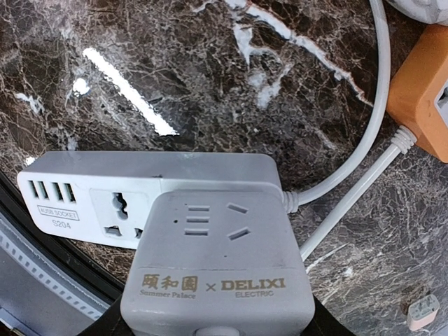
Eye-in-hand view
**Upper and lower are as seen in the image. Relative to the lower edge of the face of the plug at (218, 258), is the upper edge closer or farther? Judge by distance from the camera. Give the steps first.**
Normal (right, down, forward): [0.01, -0.87, -0.50]
Result: farther

